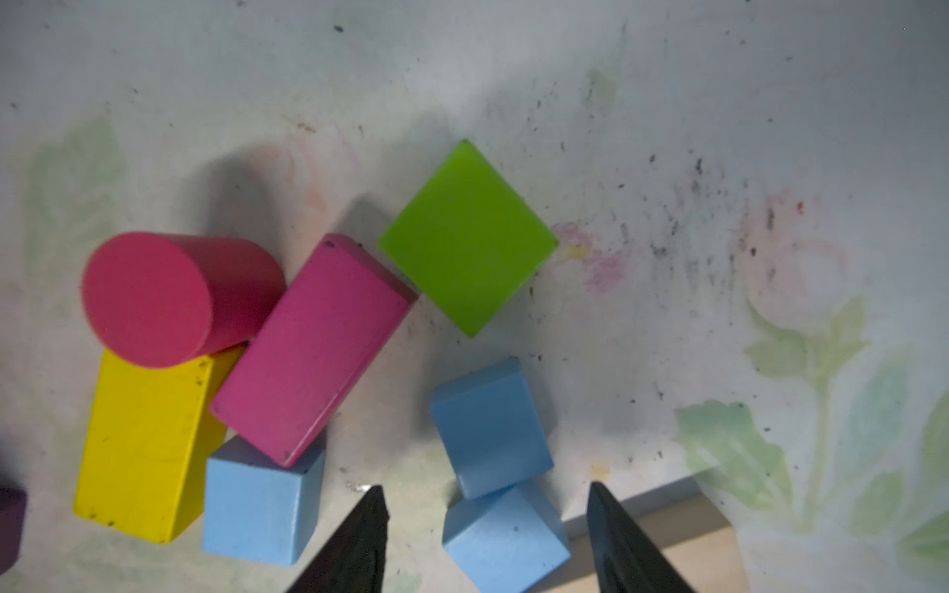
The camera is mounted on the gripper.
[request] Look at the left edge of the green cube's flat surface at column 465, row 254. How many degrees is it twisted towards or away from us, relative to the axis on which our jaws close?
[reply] away by 1 degree
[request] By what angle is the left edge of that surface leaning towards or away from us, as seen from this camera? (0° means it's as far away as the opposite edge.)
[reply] away by 3 degrees
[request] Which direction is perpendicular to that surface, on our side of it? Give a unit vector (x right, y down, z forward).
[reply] x=-0.03, y=0.14, z=-0.99
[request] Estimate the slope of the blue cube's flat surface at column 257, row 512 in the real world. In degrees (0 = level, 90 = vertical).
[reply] 1 degree
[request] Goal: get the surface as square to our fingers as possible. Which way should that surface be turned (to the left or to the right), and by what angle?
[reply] 0 degrees
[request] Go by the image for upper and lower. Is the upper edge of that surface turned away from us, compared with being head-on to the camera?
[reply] no
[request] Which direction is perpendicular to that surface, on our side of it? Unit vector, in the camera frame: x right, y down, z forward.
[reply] x=-0.02, y=0.10, z=-0.99
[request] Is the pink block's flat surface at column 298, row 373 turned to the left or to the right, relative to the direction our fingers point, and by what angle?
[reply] right by 1 degree
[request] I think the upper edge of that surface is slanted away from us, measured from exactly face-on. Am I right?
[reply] no
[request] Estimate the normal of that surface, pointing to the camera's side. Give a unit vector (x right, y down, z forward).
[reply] x=-0.01, y=0.16, z=-0.99
